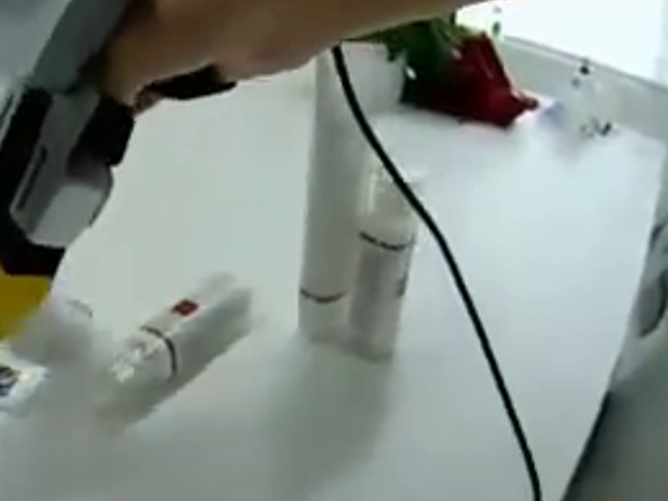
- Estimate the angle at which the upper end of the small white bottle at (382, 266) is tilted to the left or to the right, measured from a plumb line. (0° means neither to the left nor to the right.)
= To the left by 1 degree
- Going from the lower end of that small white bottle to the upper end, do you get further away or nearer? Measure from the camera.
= Nearer
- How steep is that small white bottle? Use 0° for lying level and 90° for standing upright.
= 87 degrees
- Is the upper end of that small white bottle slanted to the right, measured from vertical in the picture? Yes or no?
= Yes
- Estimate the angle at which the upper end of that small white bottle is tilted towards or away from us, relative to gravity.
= Away from us by 2 degrees
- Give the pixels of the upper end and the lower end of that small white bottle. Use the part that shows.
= (394, 174) and (367, 358)
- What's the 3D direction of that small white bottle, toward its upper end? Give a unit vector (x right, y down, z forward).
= x=0.10, y=-0.91, z=-0.41
